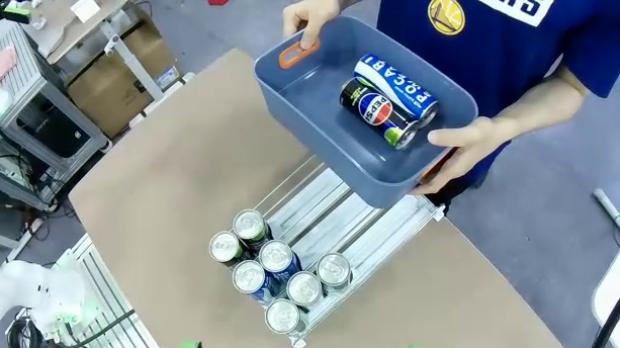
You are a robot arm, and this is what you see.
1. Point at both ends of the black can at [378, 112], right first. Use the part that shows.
[412, 139] and [343, 87]
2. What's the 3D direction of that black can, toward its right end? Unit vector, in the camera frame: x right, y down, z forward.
x=0.72, y=0.61, z=-0.32
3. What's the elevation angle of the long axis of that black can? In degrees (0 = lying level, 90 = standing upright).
3°
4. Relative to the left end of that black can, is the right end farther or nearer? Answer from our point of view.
nearer
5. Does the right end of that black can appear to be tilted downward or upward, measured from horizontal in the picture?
down
